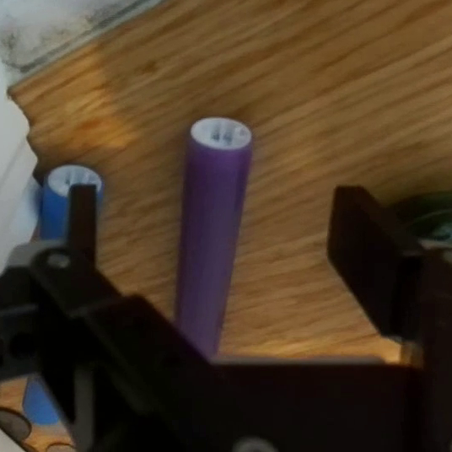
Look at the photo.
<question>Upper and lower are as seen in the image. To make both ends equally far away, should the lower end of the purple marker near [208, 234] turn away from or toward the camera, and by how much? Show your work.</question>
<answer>Ends: lower [192, 355]; upper [223, 117]
Axis, upper to lower (right, down, forward): (-0.12, 0.74, 0.66)
Result: Turn it toward the camera by 44°</answer>
